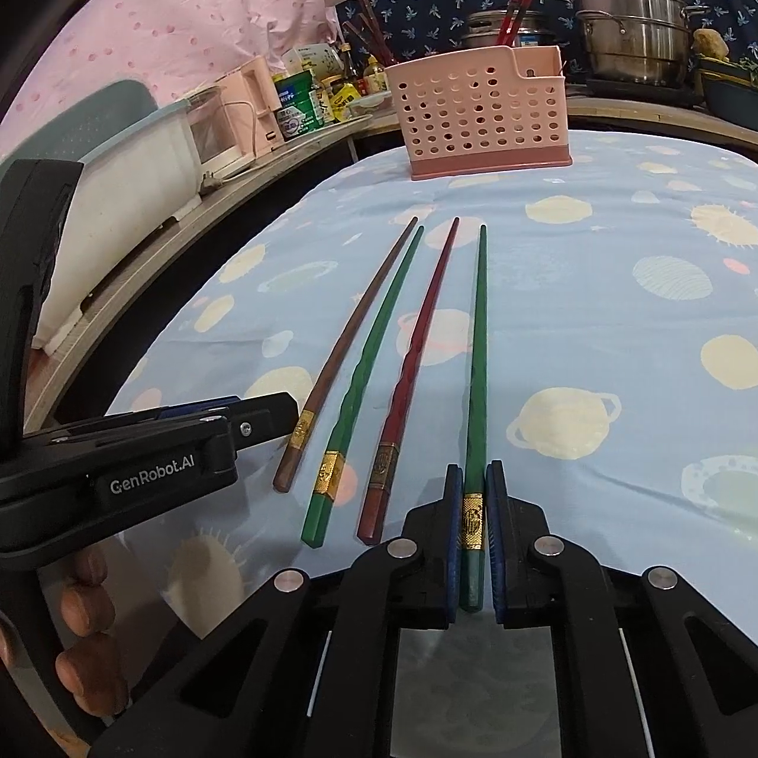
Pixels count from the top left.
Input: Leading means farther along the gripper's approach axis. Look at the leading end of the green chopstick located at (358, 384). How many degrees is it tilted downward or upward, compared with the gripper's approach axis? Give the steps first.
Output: Ends: upper (422, 226); lower (310, 547)
Axis, lower to upper (right, down, forward): (0.24, -0.75, 0.61)
Fingers: (0.25, -0.24, 0.94)
Result: up by 35 deg
